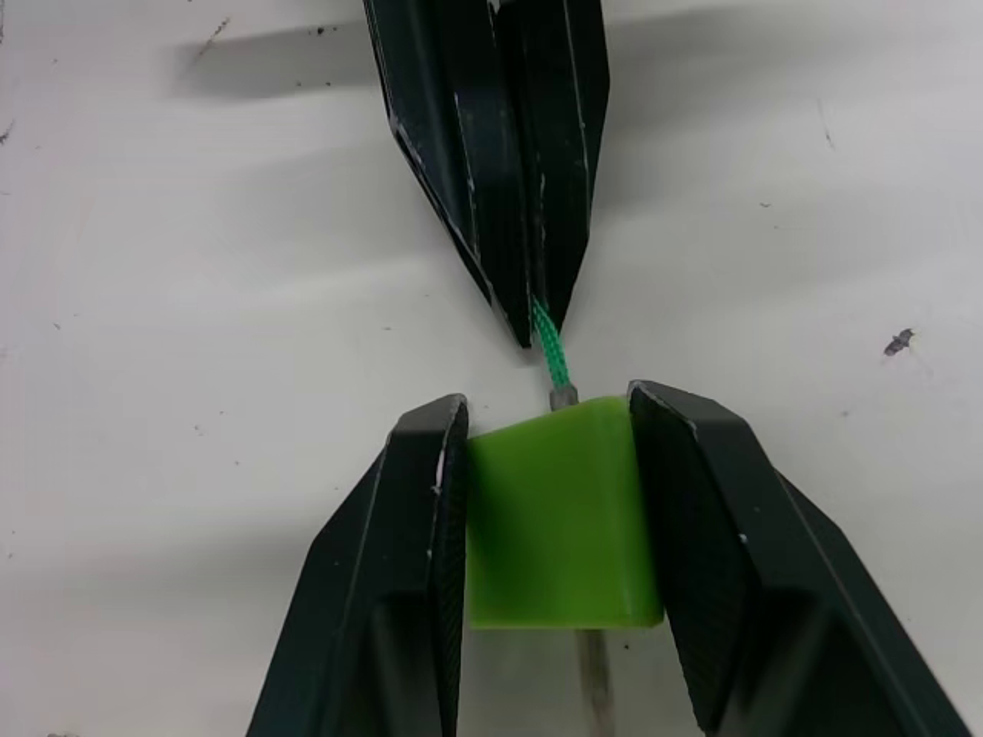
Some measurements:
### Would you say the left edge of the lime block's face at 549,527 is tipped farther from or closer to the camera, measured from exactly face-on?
farther

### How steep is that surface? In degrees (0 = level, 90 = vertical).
40°

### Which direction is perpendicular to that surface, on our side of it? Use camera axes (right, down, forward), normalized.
x=-0.63, y=-0.17, z=-0.76

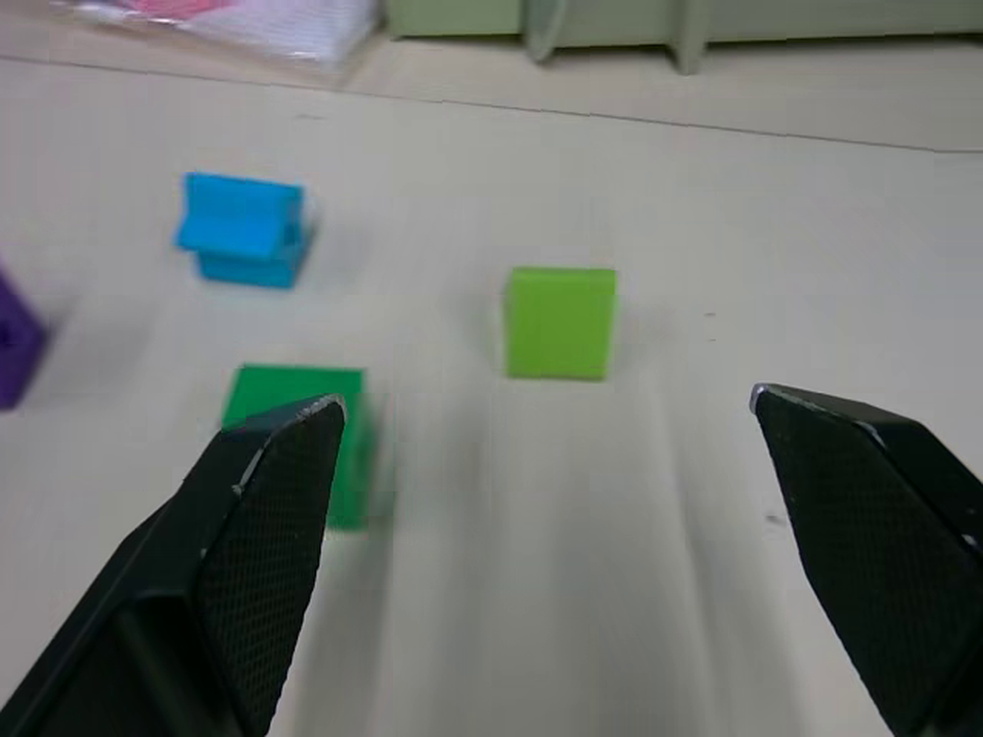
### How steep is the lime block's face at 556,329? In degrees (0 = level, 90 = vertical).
80°

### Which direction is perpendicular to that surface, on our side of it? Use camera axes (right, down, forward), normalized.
x=-0.03, y=0.65, z=-0.76

